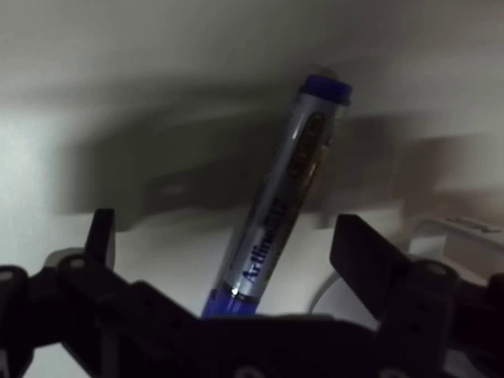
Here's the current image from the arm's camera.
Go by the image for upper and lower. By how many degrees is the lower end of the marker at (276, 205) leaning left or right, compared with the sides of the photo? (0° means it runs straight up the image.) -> Left by 23°.
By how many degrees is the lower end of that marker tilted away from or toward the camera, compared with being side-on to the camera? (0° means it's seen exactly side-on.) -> Away by 12°.
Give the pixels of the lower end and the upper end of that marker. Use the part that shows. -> (224, 328) and (329, 77)
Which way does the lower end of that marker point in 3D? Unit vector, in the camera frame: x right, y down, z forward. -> x=-0.36, y=0.92, z=0.17
